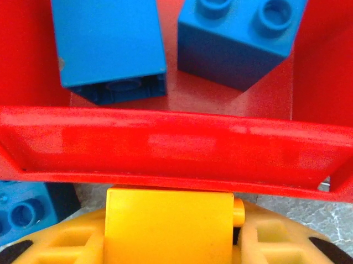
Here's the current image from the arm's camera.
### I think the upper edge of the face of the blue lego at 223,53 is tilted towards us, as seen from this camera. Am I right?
yes

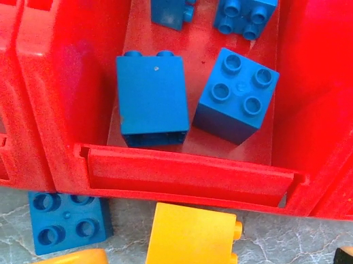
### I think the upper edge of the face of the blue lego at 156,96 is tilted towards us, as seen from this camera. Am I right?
no

